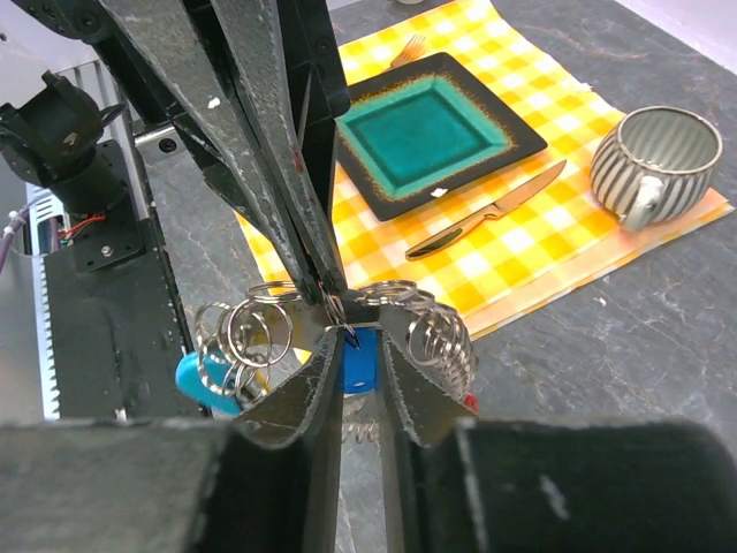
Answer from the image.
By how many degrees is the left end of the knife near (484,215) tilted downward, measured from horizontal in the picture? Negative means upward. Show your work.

Ends: left (407,260); right (568,166)
Result: 30

